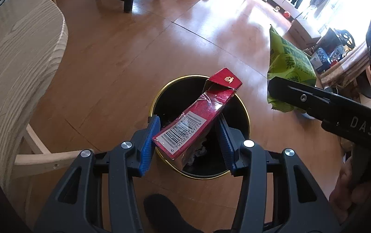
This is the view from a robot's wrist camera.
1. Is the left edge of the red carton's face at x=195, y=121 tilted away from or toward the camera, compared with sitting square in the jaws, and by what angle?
Away from the camera by 4°
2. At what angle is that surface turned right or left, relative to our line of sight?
Left by 1°
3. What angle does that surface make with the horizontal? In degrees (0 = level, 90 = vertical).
24°
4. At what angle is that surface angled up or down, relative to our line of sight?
Up by 29°
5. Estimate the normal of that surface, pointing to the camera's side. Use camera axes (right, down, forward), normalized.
(-0.07, -0.52, -0.85)
